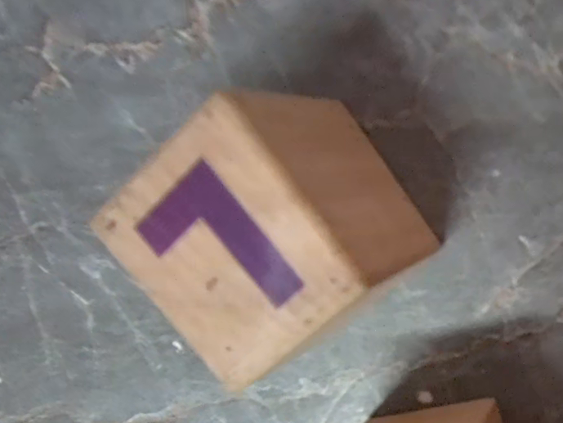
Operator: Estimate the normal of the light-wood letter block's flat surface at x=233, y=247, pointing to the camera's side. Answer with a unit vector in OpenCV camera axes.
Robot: (-0.55, 0.14, -0.82)
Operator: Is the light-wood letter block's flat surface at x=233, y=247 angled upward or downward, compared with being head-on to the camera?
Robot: down
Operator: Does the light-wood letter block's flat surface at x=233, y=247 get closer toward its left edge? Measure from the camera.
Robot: no
